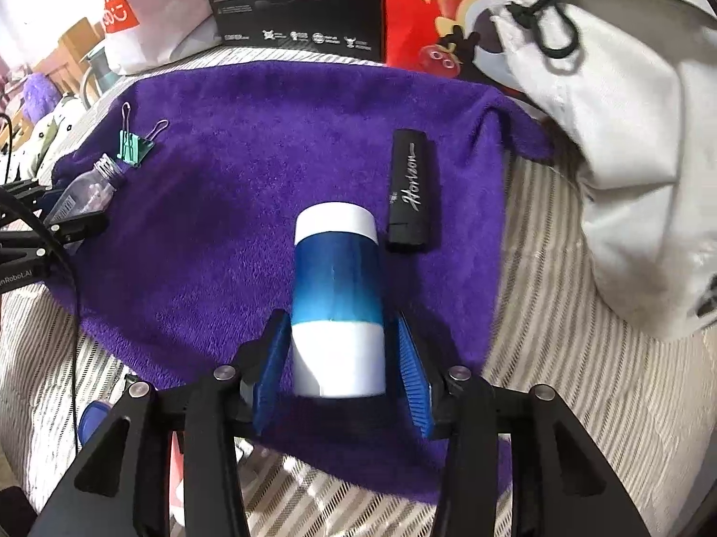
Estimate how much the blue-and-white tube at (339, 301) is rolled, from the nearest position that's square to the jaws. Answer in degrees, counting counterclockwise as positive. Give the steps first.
Ends: upper (337, 202); lower (342, 400)
Axis, lower to upper (right, down, forward): x=-0.05, y=-0.94, z=0.33
Fingers: x=-0.05, y=-0.34, z=0.94
Result: 2
